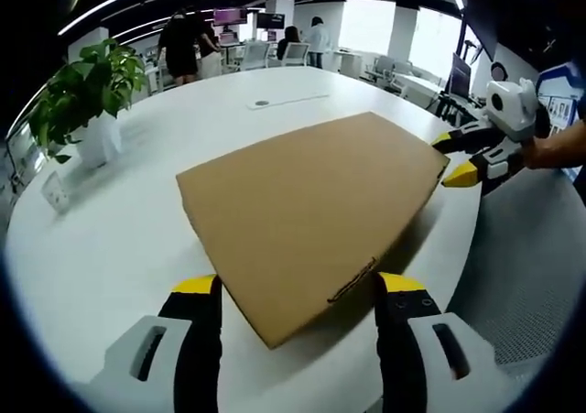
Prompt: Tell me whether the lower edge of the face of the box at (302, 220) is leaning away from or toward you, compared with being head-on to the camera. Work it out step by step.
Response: Normal (right, down, forward): (0.07, -0.62, -0.78)
Result: Toward

